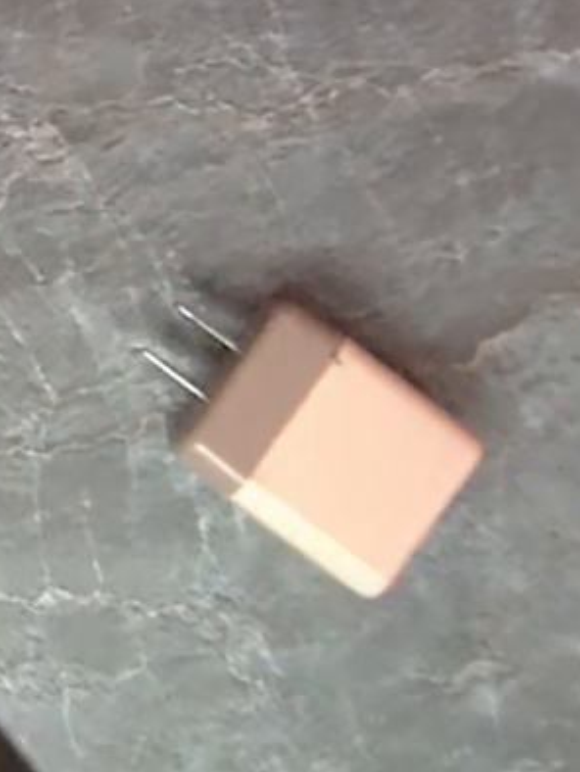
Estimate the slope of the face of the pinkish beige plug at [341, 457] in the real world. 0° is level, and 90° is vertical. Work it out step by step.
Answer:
Normal (right, down, forward): (0.23, -0.01, -0.97)
Up: (0.20, -0.03, -0.98)
Result: 2 degrees
